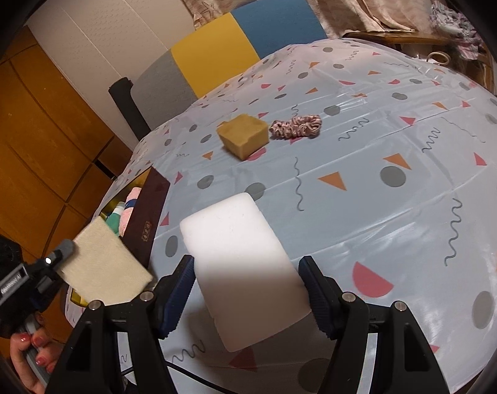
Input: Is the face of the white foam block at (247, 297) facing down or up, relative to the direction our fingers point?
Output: up
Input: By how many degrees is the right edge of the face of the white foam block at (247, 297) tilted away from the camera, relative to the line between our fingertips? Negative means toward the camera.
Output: -5
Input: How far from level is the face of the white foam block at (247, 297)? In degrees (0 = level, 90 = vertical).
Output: 24°
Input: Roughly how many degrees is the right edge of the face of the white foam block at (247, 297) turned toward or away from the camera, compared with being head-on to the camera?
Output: toward the camera by 5°
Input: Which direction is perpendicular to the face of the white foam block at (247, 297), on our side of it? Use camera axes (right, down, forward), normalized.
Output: [-0.08, -0.51, -0.86]
